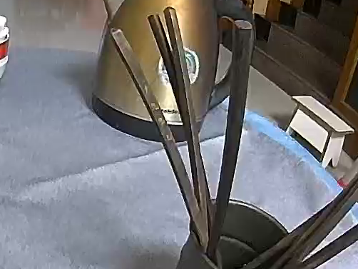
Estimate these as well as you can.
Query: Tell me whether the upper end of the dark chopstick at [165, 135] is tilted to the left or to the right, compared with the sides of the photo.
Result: To the left.
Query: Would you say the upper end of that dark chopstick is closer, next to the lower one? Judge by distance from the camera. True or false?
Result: True.
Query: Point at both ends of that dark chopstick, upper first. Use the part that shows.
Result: [113, 28] and [206, 247]
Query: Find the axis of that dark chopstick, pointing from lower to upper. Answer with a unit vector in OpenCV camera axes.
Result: [-0.35, -0.88, -0.31]
